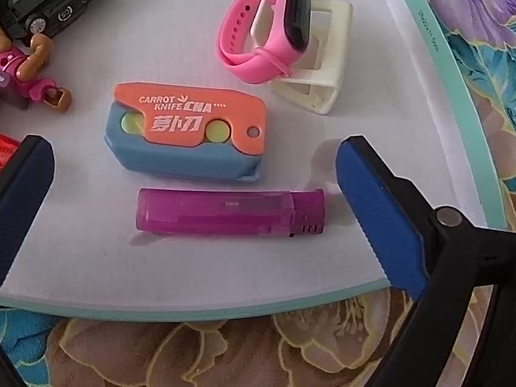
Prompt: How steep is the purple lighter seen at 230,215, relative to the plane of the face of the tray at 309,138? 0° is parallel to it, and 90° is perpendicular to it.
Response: 1°.

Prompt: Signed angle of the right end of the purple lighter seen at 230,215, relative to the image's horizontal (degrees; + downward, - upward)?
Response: 1

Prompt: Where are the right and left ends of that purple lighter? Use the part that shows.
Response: 324,213 and 136,209

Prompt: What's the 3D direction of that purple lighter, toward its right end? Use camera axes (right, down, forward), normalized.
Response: x=1.00, y=0.01, z=0.06

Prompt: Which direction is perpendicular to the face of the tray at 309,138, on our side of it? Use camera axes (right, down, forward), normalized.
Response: x=0.08, y=-0.20, z=-0.98

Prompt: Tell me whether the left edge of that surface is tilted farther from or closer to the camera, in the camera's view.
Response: Closer.

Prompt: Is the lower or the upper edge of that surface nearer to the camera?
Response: Lower.

